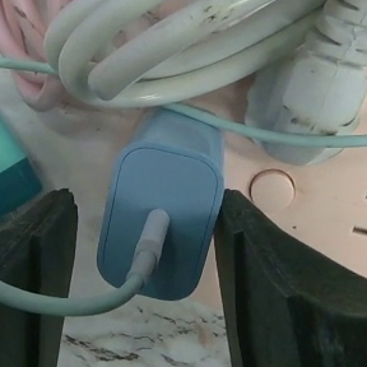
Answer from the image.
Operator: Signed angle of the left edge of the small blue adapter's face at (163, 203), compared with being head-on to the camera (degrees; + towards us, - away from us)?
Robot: -3
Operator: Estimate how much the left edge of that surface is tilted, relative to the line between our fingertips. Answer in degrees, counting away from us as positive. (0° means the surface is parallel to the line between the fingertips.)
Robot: 3
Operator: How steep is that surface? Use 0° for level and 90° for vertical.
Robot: 17 deg.
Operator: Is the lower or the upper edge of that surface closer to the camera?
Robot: The upper edge.
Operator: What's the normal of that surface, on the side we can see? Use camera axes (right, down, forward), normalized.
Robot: [-0.01, 0.24, -0.97]
